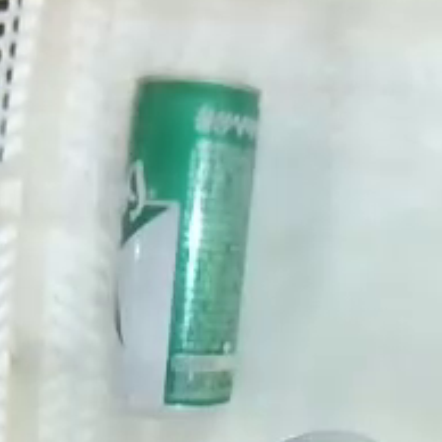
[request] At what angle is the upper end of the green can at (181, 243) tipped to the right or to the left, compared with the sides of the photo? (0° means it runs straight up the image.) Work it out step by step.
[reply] Ends: upper (190, 79); lower (175, 407)
Result: 2 degrees right
